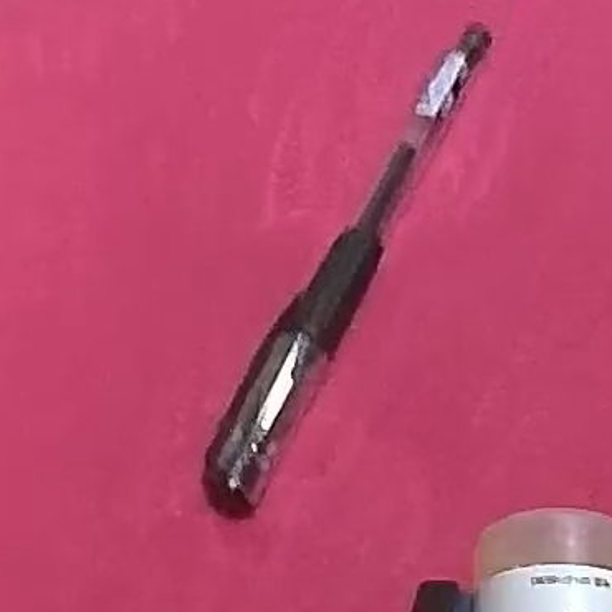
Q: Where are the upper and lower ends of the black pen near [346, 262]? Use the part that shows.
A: [484, 27] and [218, 503]
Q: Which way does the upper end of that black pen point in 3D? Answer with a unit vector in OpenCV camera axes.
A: [0.39, -0.69, 0.61]
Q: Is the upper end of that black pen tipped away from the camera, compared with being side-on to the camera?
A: Yep
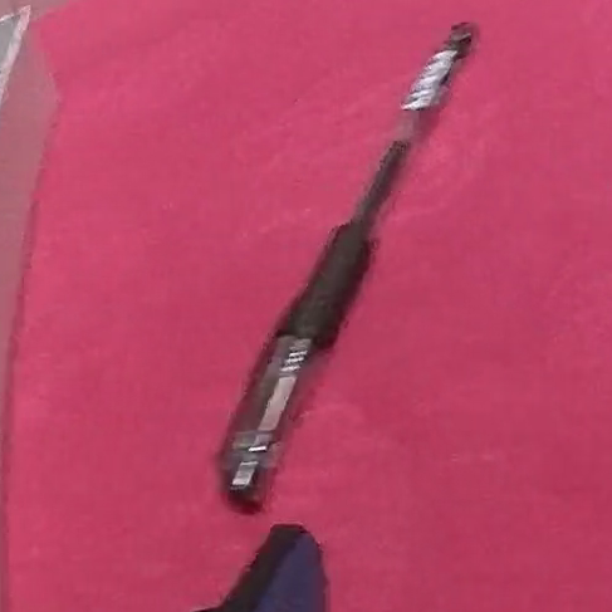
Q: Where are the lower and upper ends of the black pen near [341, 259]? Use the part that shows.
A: [229, 500] and [471, 26]
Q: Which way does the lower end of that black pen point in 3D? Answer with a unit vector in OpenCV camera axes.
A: [-0.39, 0.77, -0.50]
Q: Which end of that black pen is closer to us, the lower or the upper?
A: Lower
